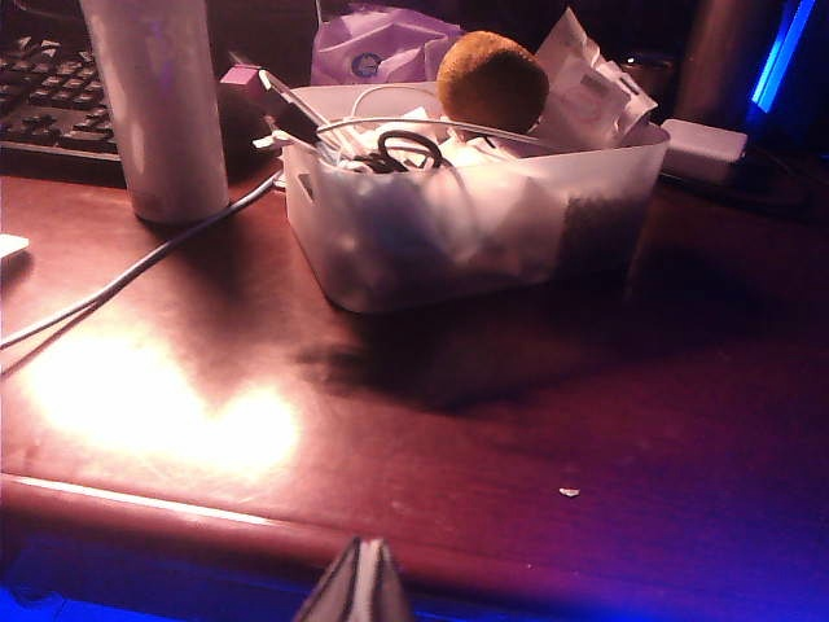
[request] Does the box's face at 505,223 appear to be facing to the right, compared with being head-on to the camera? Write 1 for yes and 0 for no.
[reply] 1
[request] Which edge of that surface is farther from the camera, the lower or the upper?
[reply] lower
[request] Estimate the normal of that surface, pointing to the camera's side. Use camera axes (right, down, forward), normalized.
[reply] x=0.37, y=0.56, z=-0.74
